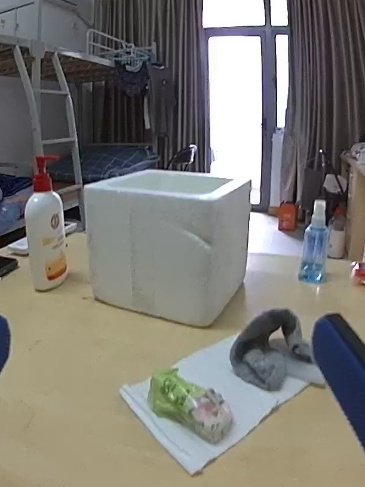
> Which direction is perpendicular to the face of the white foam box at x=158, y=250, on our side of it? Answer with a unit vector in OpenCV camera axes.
x=-0.40, y=0.30, z=-0.87
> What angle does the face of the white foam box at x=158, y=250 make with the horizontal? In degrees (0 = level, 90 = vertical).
89 degrees
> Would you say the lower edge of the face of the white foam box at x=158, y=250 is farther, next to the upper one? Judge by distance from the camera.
Yes
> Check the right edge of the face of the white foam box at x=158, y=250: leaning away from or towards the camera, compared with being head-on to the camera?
Towards
